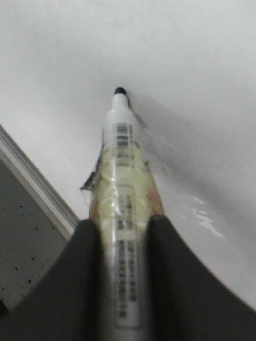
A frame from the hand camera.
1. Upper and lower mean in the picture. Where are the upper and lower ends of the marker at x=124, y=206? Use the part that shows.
x=123, y=87 and x=124, y=340
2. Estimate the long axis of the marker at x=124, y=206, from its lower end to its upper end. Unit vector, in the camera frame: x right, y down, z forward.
(-0.01, -0.68, 0.73)
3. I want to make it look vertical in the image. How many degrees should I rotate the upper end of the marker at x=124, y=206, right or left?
0 degrees.
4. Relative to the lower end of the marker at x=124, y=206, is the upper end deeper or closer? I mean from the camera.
Deeper.
